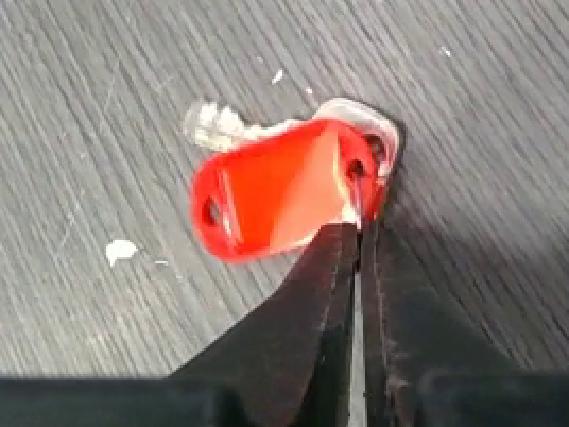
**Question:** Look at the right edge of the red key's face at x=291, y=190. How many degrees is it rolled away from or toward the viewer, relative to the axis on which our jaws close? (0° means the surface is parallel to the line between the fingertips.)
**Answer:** toward by 28°

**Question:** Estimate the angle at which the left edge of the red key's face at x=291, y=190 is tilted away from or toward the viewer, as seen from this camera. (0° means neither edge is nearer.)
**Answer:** away by 33°

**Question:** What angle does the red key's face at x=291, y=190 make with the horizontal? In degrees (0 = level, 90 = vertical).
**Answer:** 3°

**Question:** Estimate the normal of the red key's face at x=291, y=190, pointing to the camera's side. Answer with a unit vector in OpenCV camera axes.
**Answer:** [-0.55, 0.06, -0.83]

